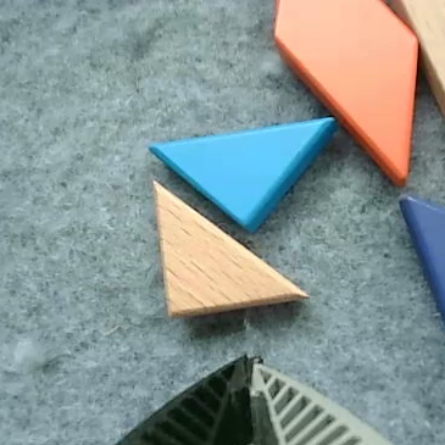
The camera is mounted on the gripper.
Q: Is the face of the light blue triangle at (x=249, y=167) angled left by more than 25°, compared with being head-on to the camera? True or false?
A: false
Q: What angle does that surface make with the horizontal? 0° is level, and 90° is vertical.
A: 1°
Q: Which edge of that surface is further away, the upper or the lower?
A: upper
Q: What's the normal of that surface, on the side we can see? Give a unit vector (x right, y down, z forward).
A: (-0.27, -0.21, -0.94)
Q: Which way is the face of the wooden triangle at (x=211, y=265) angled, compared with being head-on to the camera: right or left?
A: left
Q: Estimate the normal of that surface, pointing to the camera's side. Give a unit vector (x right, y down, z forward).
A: (-0.25, -0.20, -0.95)
